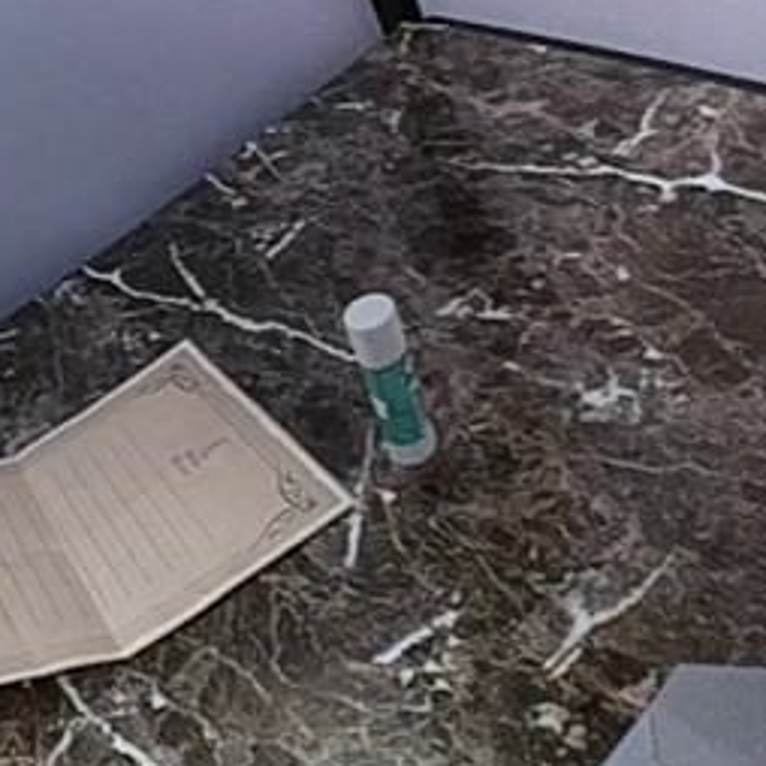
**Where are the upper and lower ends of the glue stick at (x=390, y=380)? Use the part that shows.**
(x=363, y=296) and (x=415, y=464)

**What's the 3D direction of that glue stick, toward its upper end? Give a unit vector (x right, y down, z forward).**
x=-0.24, y=-0.72, z=-0.65

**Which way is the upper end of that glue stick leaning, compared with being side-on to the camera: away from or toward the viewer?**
Toward

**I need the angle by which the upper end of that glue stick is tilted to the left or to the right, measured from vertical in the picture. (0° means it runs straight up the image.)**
Left by 17 degrees

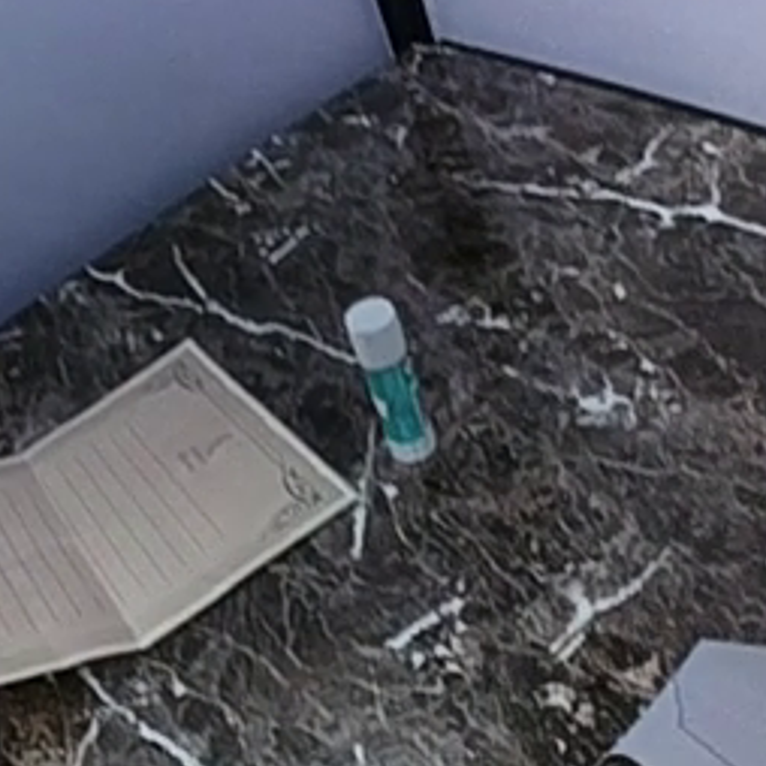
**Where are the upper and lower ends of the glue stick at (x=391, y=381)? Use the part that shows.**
(x=364, y=299) and (x=417, y=462)

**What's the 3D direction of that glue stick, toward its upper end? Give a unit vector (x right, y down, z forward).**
x=-0.24, y=-0.73, z=-0.64

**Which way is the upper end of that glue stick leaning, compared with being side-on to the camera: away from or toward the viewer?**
Toward

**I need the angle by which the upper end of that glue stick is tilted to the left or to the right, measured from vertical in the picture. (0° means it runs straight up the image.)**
Left by 18 degrees

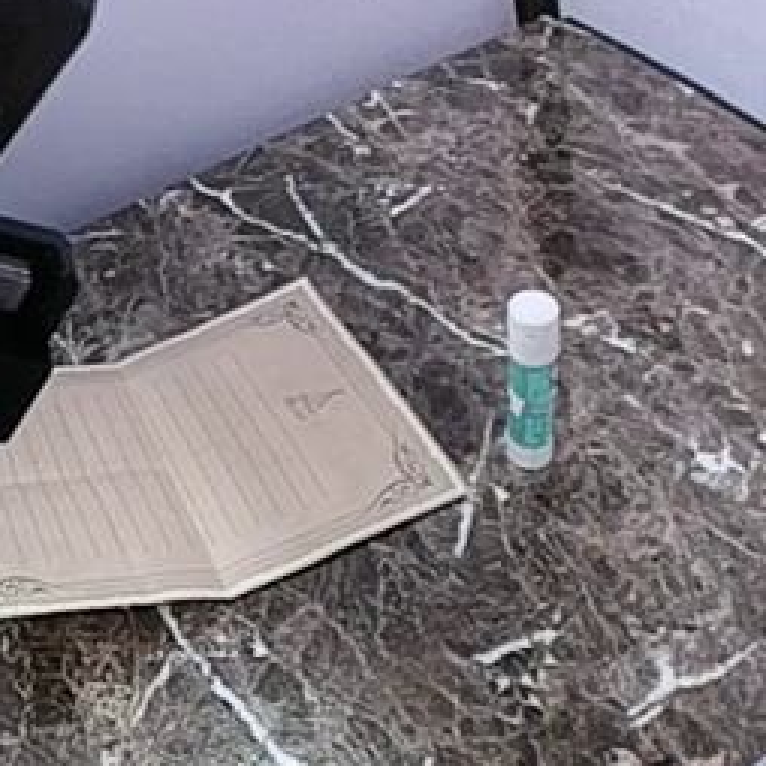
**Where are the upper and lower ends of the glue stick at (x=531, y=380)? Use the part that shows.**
(x=534, y=290) and (x=525, y=471)

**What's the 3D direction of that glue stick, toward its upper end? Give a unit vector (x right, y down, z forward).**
x=-0.05, y=-0.73, z=-0.69

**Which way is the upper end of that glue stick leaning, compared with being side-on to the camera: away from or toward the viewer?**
Toward

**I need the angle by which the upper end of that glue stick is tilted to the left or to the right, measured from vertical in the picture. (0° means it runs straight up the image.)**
Right by 3 degrees

